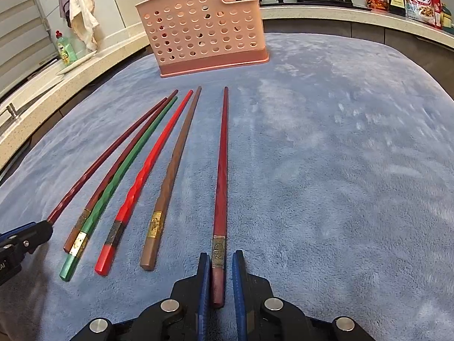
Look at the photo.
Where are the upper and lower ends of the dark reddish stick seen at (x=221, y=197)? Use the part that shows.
(x=226, y=86) and (x=217, y=308)
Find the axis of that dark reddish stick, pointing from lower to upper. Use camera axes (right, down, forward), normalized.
[0.02, -0.69, 0.73]
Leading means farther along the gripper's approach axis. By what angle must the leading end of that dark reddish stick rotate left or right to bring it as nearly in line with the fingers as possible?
turn it 2° left
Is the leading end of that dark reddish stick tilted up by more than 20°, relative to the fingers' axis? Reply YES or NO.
YES
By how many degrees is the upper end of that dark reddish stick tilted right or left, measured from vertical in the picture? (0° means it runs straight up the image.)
2° right
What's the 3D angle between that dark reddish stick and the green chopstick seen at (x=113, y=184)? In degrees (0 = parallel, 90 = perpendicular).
12°
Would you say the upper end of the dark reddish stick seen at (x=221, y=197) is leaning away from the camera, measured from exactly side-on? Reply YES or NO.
YES
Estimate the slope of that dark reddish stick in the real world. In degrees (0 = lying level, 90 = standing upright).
1°
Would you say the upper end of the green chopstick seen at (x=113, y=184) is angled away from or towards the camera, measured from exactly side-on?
away from the camera
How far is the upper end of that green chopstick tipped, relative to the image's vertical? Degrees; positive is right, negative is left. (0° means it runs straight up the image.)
32
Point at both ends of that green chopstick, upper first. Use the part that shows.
(x=177, y=96) and (x=63, y=280)
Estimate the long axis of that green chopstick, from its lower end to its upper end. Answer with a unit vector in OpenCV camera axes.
[0.22, -0.70, 0.68]
